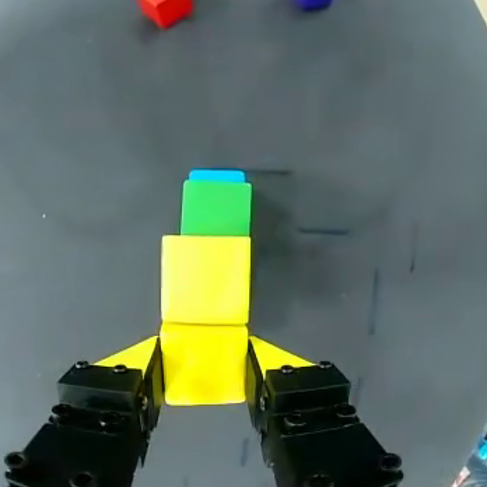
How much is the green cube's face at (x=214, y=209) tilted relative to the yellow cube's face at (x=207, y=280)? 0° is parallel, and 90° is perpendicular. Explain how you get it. Normal (right, down, forward): (0.06, 0.01, -1.00)
Other normal: (0.08, 0.01, -1.00)
Result: 1°
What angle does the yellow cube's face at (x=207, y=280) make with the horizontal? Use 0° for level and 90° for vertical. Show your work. Normal (right, down, forward): (0.08, 0.01, -1.00)
Up: (0.05, 0.02, -1.00)
Result: 2°
